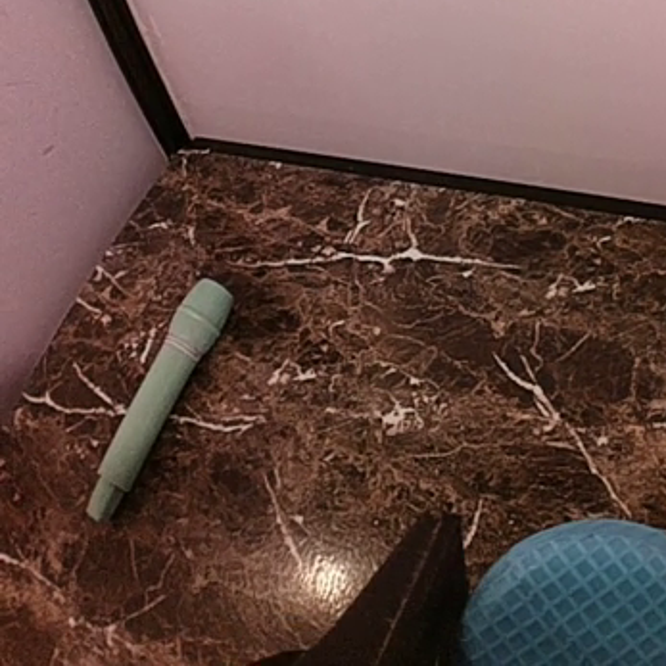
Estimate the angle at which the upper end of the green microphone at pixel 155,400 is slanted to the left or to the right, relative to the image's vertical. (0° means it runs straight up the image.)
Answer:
to the right by 27 degrees
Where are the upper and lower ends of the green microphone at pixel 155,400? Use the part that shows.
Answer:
219,284 and 97,521
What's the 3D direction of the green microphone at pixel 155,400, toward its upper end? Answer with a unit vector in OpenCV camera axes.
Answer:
[0.44, -0.85, 0.30]
